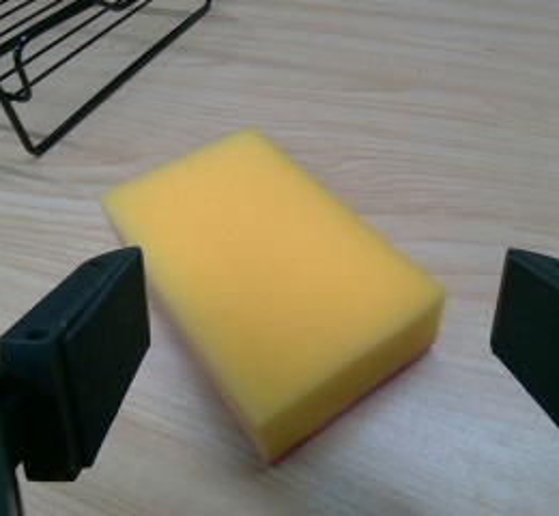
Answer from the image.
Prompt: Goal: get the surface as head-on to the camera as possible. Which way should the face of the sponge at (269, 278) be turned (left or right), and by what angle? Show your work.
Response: Normal (right, down, forward): x=-0.04, y=-0.63, z=-0.77
Result: Turn it 4 degrees right

